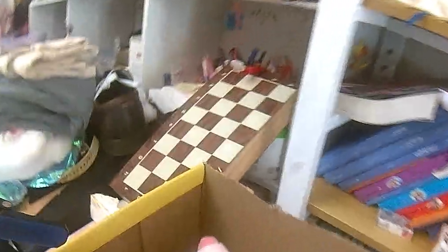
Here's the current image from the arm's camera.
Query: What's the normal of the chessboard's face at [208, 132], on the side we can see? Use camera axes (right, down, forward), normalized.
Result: x=-0.25, y=-0.67, z=-0.70
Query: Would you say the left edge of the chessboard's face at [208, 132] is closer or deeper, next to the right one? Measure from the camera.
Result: Deeper.
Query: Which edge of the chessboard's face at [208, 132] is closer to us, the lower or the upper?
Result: The lower edge.
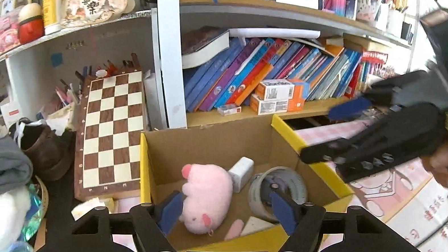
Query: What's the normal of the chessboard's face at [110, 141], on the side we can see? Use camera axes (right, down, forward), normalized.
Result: x=0.15, y=-0.52, z=-0.84
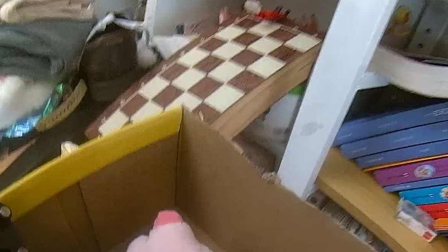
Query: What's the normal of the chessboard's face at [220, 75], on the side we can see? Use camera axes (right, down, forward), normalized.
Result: x=-0.24, y=-0.62, z=-0.75
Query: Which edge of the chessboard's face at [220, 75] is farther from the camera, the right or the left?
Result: The left edge.
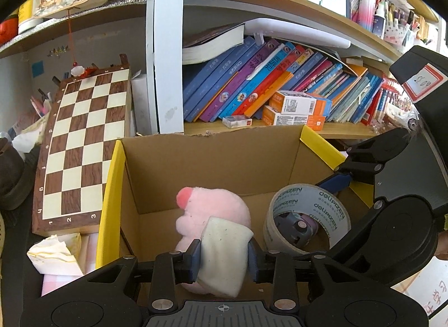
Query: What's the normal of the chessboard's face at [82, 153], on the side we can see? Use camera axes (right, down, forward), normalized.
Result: x=0.19, y=-0.46, z=-0.87
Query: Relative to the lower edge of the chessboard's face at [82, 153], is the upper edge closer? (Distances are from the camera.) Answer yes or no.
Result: No.
